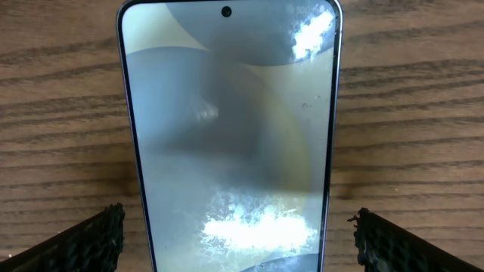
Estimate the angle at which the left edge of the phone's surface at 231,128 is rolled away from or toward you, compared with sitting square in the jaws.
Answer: 0 degrees.
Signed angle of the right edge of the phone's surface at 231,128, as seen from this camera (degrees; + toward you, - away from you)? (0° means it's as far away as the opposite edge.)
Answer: 3
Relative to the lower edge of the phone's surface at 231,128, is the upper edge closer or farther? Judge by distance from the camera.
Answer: Closer.
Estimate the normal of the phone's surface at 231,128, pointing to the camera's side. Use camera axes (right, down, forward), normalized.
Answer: [-0.01, 0.25, -0.97]
